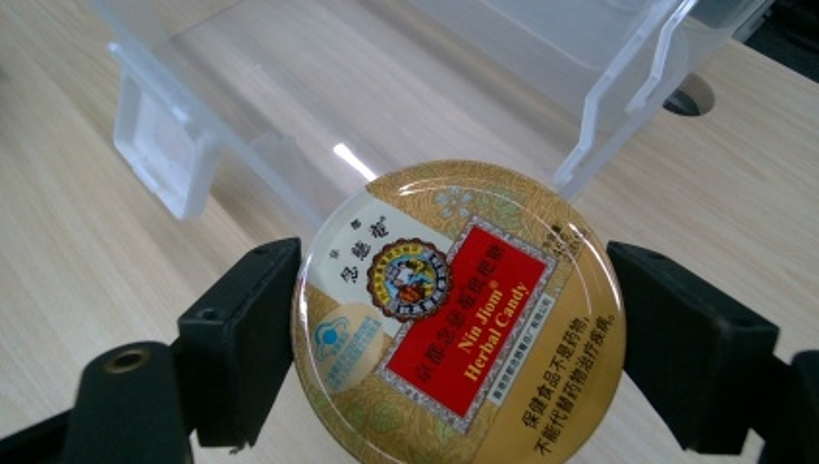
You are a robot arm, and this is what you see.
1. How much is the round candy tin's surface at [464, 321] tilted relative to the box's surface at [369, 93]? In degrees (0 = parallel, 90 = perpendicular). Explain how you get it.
Normal (right, down, forward): x=0.02, y=-0.21, z=-0.98
Other normal: x=0.02, y=-0.42, z=-0.91
Result: 13 degrees
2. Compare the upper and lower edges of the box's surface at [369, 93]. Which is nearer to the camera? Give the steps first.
Normal (right, down, forward): x=0.02, y=-0.42, z=-0.91
Result: lower
